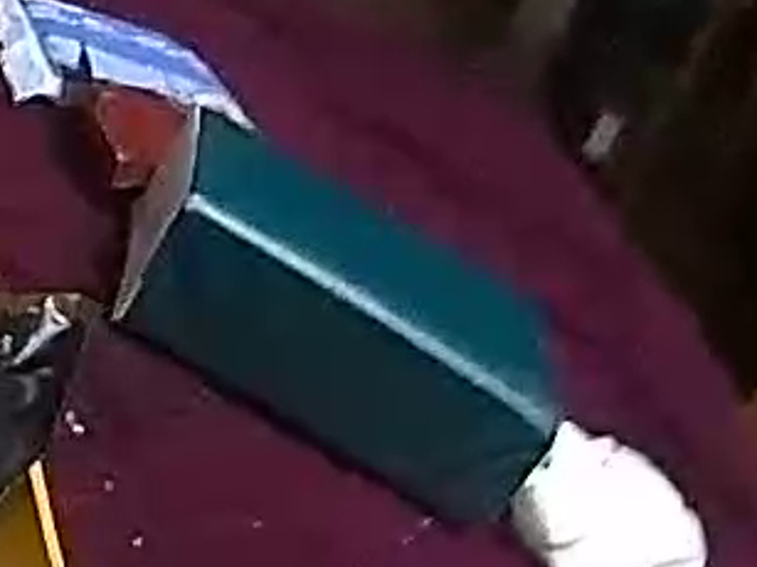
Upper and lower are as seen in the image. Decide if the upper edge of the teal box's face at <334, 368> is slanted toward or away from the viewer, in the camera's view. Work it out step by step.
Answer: Normal (right, down, forward): [0.04, 0.45, -0.89]
Result: toward
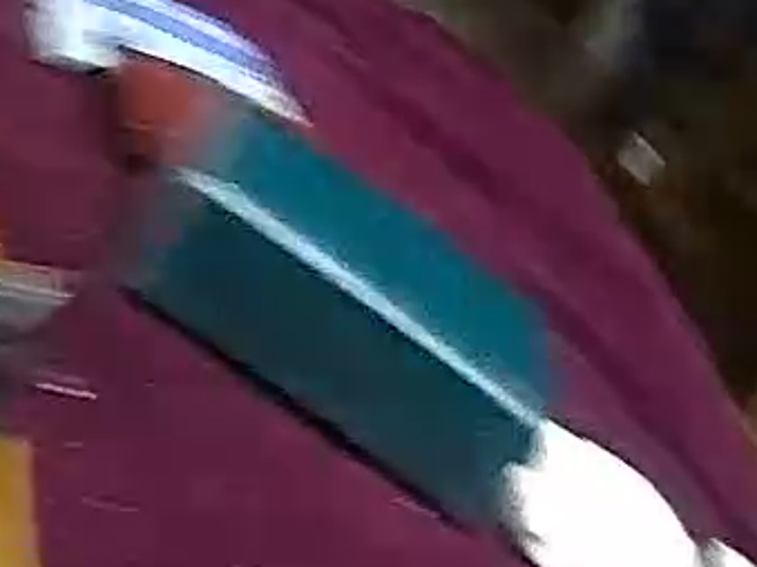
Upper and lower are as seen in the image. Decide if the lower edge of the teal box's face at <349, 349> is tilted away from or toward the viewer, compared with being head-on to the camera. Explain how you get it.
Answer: Normal (right, down, forward): [-0.04, 0.47, -0.88]
Result: away
